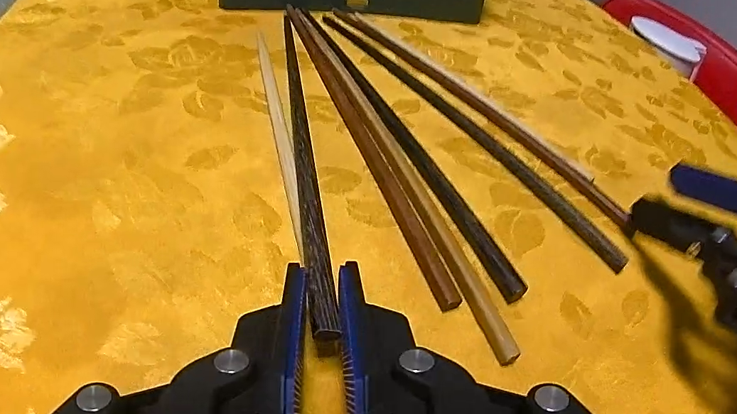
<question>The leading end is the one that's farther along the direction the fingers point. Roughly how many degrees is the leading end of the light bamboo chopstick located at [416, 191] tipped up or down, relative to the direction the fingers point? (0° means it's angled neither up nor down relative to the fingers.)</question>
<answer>29° up</answer>
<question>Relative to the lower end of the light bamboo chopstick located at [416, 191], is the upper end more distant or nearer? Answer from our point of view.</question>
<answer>more distant</answer>
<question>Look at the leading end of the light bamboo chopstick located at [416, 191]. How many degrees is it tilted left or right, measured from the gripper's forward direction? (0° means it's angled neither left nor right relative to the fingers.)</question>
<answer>18° left</answer>
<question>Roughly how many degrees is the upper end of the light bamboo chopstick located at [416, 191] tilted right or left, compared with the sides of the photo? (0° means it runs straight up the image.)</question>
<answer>31° left</answer>
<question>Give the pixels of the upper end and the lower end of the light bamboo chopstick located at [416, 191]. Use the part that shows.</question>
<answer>[310, 26] and [512, 361]</answer>
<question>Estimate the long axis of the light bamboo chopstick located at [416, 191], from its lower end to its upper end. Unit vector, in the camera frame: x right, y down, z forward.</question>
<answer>(-0.36, -0.72, 0.59)</answer>
